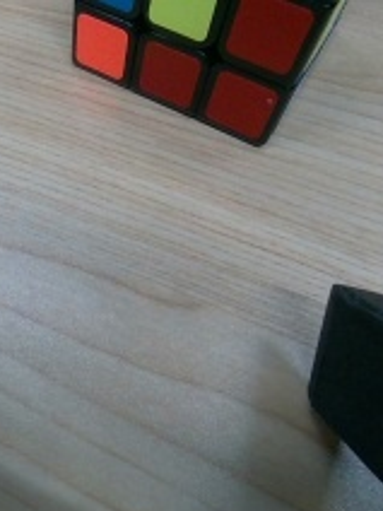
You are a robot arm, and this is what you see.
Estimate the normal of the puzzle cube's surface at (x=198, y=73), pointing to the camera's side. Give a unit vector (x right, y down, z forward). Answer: x=-0.39, y=0.71, z=-0.59
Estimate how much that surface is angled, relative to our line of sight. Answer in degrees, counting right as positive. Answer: -25
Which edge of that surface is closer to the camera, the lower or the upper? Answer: Upper
